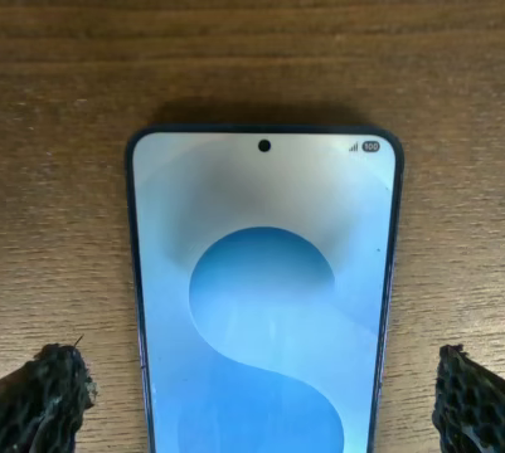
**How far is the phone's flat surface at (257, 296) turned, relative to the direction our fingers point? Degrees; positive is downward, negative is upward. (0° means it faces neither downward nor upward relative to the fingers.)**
-12

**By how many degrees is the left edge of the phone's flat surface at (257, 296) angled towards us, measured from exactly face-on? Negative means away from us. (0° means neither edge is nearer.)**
-1

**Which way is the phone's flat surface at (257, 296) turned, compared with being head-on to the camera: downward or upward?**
Down

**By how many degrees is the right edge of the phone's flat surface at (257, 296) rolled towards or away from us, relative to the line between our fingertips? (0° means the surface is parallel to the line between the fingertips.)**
0°

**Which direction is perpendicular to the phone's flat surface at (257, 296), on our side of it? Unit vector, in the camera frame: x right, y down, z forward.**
x=-0.03, y=0.24, z=-0.97

